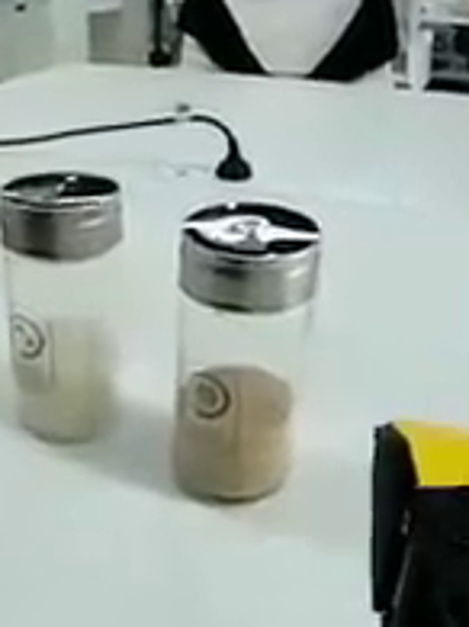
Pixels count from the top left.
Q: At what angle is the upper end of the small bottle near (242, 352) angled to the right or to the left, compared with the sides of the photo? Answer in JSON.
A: {"direction": "right", "degrees": 4}
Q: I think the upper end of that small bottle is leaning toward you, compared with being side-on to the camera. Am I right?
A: yes
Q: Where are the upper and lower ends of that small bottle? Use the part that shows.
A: (250, 204) and (230, 498)
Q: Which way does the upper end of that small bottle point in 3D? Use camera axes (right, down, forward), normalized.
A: (0.03, -0.87, -0.49)
